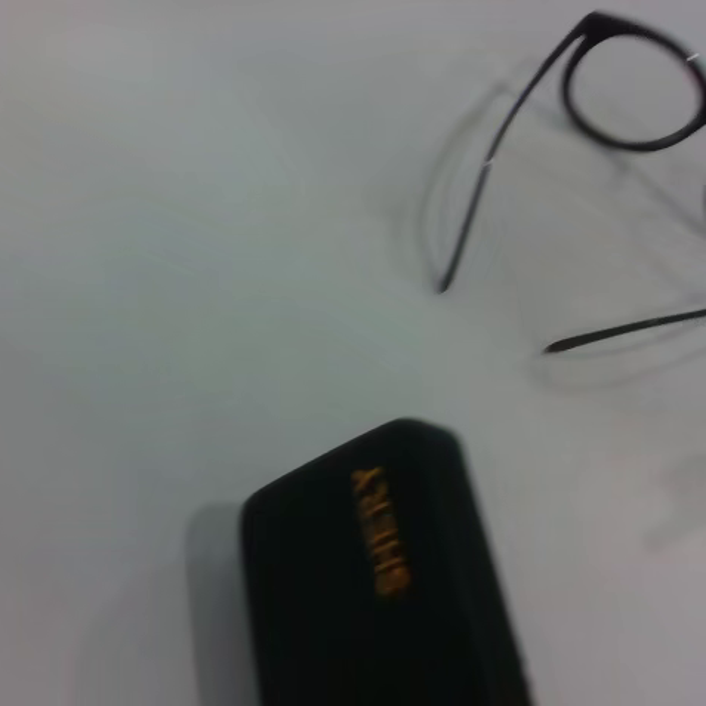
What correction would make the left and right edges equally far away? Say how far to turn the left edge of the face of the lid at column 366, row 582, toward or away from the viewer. Turn it toward the viewer by 45 degrees
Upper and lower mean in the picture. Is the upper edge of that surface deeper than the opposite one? Yes
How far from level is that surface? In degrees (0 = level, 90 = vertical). 68 degrees
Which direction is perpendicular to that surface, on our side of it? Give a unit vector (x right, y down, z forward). [-0.71, -0.26, -0.65]
